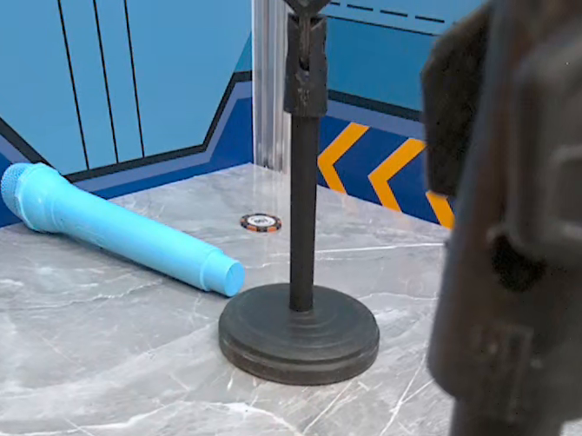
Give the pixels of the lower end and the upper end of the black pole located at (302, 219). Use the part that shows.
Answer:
(301, 311) and (304, 115)
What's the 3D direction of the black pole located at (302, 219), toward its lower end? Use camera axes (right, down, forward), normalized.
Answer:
x=-0.02, y=0.95, z=0.32
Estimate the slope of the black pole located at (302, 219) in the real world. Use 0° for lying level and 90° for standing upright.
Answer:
89 degrees
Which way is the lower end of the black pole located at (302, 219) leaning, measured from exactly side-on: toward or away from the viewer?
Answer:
Away
